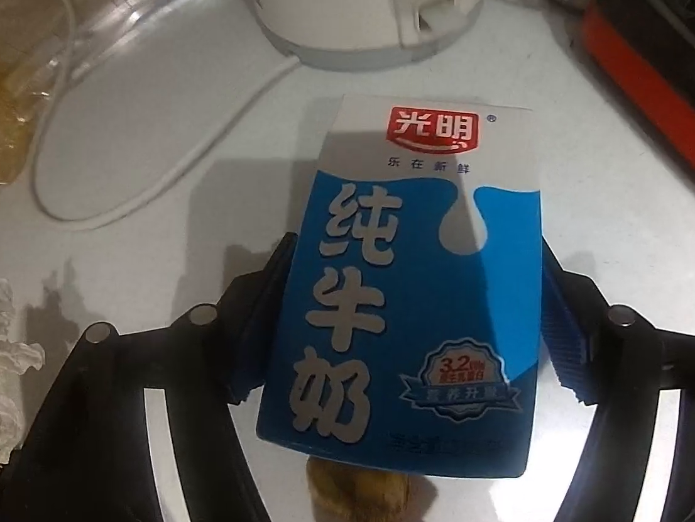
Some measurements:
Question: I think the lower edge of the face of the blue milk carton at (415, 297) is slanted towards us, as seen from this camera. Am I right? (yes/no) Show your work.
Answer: Normal (right, down, forward): (-0.15, -0.38, -0.91)
Result: Yes.

